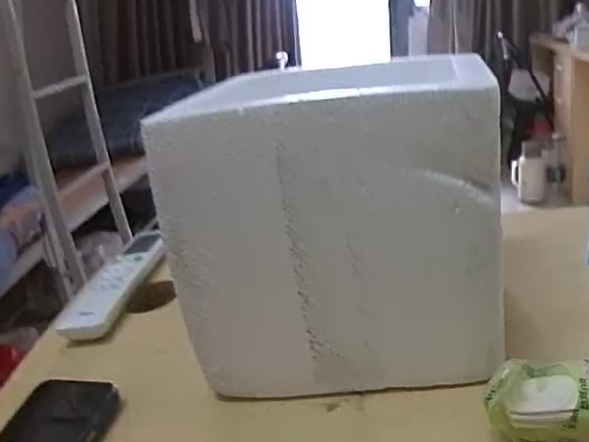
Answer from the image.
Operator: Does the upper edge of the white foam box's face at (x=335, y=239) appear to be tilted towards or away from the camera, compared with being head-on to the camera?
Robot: Towards the camera
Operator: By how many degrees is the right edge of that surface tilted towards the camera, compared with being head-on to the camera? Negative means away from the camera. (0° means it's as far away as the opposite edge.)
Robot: 8
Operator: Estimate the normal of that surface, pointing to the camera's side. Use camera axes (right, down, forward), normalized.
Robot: (-0.20, 0.36, -0.91)
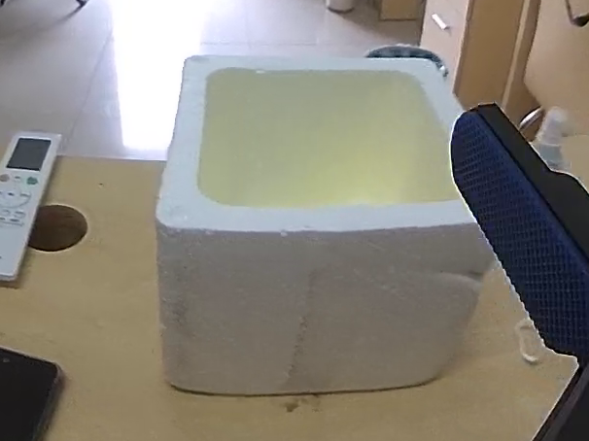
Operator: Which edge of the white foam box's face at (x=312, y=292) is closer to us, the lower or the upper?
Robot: The upper edge
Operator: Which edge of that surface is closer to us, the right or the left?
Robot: The left edge
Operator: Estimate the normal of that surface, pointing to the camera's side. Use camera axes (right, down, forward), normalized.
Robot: (0.08, 0.69, -0.72)
